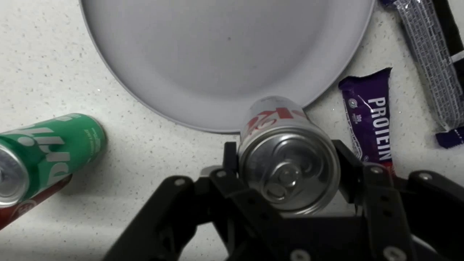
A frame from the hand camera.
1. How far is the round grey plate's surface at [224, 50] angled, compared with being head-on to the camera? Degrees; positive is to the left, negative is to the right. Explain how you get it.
Normal (right, down, forward): x=-0.09, y=0.23, z=-0.97
Result: 7
